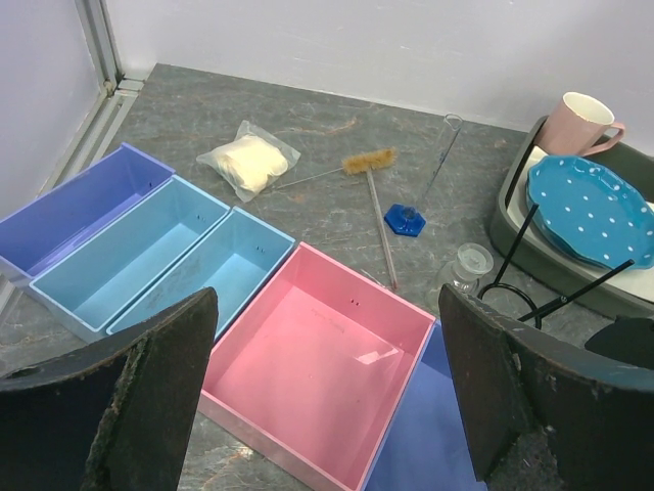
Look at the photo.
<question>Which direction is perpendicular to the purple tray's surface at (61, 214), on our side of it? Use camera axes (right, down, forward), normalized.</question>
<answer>x=0.86, y=0.45, z=-0.22</answer>
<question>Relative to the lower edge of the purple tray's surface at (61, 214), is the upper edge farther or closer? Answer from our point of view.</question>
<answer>closer</answer>
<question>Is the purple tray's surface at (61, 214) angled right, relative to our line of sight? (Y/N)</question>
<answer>Y</answer>
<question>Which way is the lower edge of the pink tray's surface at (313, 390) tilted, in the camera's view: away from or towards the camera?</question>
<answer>towards</answer>
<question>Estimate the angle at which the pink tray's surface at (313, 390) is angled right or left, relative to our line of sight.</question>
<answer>right by 9°</answer>
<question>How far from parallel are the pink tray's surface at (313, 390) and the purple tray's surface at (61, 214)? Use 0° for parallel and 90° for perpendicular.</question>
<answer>87°</answer>
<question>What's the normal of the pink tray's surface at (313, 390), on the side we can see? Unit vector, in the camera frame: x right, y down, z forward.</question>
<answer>x=0.18, y=-0.60, z=-0.78</answer>
